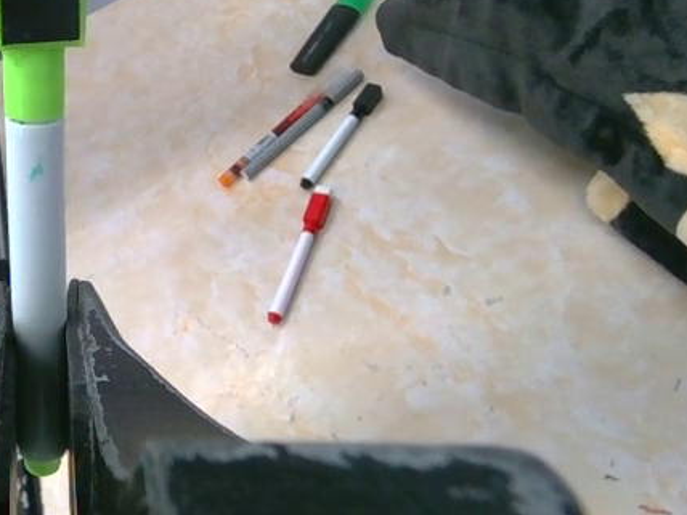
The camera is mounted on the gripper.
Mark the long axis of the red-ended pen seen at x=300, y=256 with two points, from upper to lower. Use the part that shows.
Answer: x=326, y=187 and x=273, y=324
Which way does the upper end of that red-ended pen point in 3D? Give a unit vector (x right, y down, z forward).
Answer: x=0.30, y=-0.85, z=0.43
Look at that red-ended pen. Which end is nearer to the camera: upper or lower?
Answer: the lower end
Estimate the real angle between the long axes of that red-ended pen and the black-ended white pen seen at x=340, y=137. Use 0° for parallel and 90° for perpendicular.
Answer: 13°
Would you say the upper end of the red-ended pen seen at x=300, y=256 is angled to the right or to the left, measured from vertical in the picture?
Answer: to the right
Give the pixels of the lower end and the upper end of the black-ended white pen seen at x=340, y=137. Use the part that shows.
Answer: x=304, y=188 and x=378, y=85
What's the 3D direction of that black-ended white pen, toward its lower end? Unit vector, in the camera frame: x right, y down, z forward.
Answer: x=-0.50, y=0.78, z=-0.38
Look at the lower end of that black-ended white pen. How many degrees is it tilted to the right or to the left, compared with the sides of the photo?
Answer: to the left by 36°
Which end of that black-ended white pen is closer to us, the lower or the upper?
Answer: the lower end
